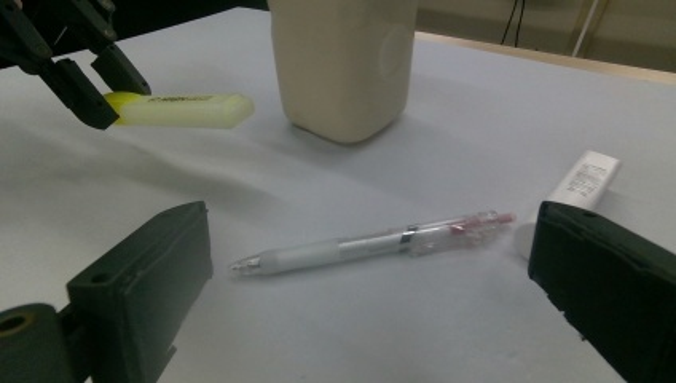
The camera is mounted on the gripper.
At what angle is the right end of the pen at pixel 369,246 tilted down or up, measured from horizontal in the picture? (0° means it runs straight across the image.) Up by 9 degrees.
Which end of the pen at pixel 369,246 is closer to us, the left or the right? The left end.
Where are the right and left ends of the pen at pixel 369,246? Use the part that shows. 516,224 and 230,267
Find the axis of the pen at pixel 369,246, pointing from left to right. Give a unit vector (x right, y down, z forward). [0.98, -0.13, 0.13]
